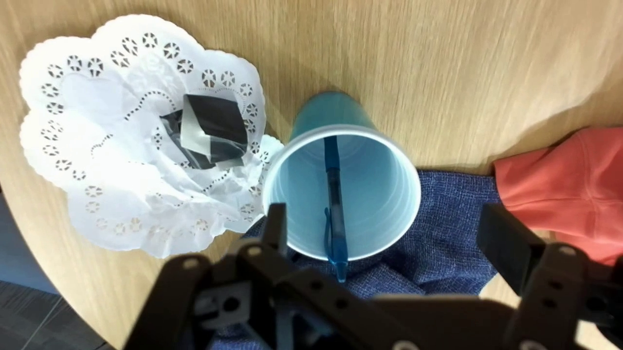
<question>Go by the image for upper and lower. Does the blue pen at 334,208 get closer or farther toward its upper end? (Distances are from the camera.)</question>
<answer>Farther.</answer>
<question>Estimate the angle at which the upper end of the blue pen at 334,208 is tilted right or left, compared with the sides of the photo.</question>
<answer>2 deg left.</answer>
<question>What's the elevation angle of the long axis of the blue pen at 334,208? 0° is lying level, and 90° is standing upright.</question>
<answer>66 deg.</answer>
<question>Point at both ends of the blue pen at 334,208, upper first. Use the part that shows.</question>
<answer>332,136 and 337,283</answer>
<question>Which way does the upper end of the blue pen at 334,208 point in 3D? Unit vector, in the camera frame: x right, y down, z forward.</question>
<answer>[0.01, -0.78, 0.62]</answer>
